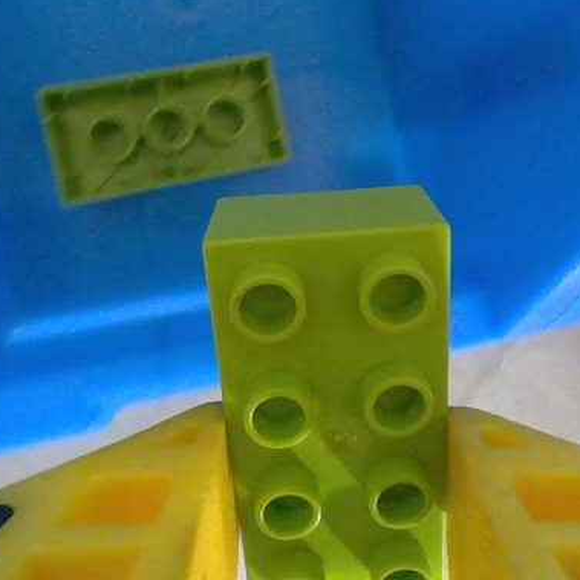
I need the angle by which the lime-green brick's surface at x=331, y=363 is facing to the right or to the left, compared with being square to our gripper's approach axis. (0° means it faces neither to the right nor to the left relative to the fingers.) 4° right
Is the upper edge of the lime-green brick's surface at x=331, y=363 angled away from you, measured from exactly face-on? nope
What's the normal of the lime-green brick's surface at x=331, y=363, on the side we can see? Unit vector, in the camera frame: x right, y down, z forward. (0.00, 0.37, -0.93)
